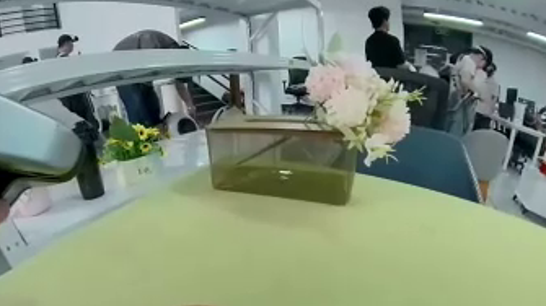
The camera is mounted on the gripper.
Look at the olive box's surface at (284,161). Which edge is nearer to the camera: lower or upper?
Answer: Upper
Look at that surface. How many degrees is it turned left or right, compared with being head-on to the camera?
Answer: Left by 12°
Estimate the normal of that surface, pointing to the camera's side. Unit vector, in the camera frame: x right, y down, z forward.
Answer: [-0.23, 0.31, -0.92]
